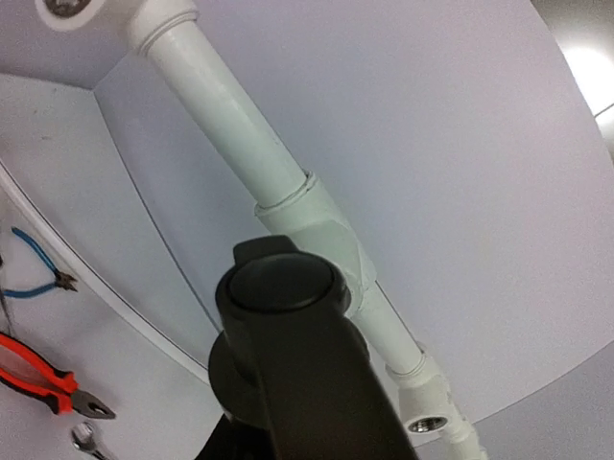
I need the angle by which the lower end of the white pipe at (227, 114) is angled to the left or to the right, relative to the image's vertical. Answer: To the right by 35 degrees
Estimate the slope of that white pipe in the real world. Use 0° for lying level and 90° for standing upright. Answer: 2 degrees
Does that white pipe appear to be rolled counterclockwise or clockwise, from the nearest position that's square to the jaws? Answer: Counterclockwise
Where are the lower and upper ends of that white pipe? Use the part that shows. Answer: (285, 198) and (168, 29)
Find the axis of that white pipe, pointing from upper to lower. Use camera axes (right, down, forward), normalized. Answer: [0.51, 0.74, 0.45]
